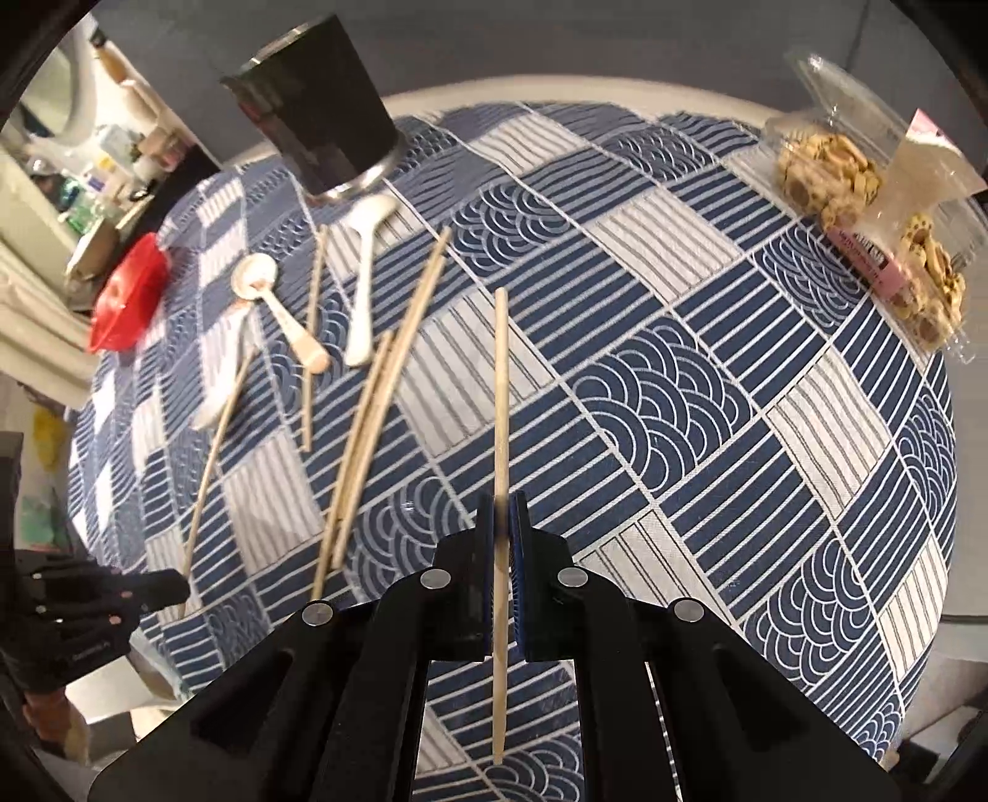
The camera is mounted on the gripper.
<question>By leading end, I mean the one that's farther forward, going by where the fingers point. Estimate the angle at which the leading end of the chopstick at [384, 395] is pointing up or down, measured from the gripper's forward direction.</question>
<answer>Up by 60 degrees.</answer>
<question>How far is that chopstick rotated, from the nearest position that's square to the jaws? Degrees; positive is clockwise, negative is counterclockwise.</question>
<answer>17</answer>
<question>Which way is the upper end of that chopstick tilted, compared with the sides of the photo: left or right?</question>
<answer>Right.</answer>
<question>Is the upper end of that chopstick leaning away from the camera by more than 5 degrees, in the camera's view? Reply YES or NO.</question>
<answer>YES</answer>
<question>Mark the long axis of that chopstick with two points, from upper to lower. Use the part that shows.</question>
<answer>[450, 228] and [333, 568]</answer>
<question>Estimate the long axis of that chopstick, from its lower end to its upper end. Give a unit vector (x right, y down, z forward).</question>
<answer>[0.25, -0.93, 0.27]</answer>
